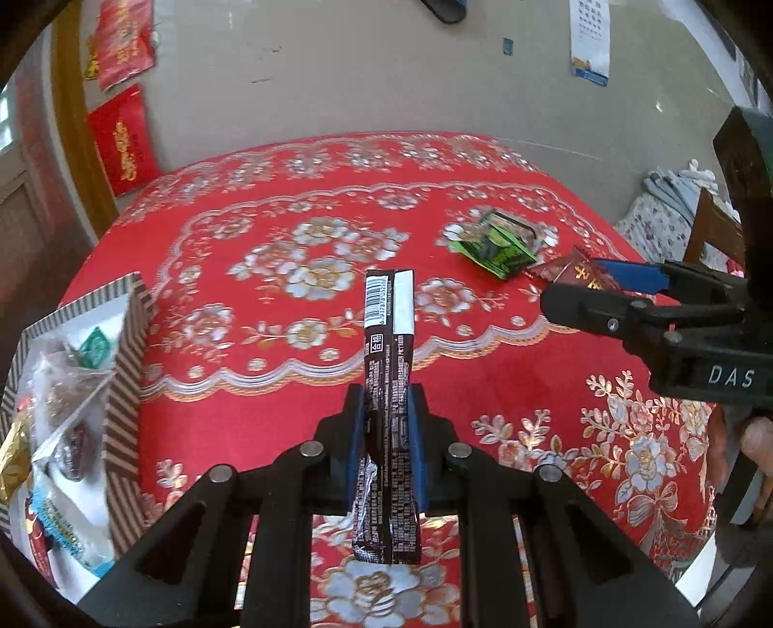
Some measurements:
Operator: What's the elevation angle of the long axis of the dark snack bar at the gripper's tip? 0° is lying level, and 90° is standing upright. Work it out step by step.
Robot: Ends: upper (388,270); lower (382,564)
Axis, lower to upper (right, down, forward): (0.02, -0.84, 0.54)
Up: (0.03, -0.66, -0.75)
Result: 8 degrees
